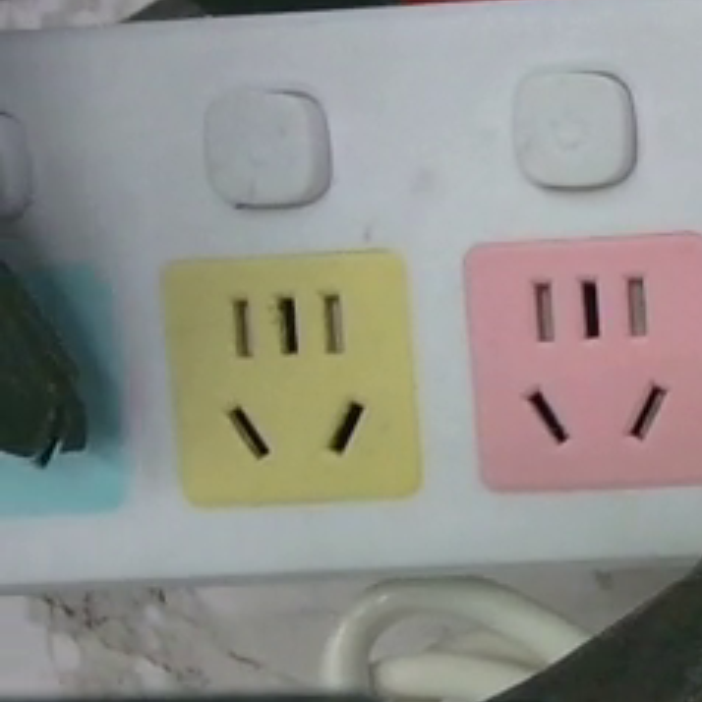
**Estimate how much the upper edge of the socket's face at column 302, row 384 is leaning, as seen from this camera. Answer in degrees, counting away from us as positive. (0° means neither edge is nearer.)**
-6

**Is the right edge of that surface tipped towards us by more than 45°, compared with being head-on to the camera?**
No

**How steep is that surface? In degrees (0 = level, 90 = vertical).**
30°

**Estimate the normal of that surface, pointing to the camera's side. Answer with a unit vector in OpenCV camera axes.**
[-0.48, 0.06, -0.88]

